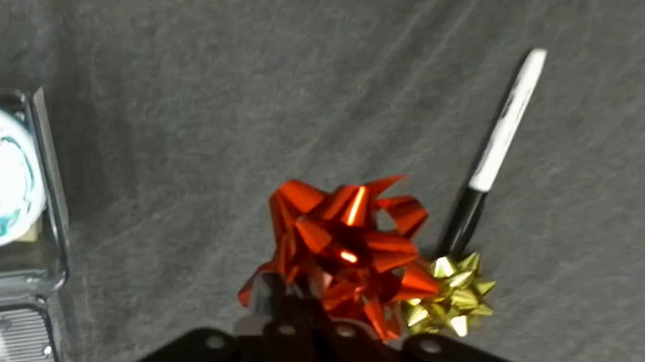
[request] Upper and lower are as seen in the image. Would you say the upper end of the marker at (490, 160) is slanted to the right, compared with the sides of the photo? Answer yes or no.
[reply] Yes
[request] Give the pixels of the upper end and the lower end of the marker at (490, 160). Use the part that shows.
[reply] (540, 48) and (446, 259)
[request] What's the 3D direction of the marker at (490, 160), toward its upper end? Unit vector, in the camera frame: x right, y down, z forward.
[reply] [0.30, -0.95, -0.11]
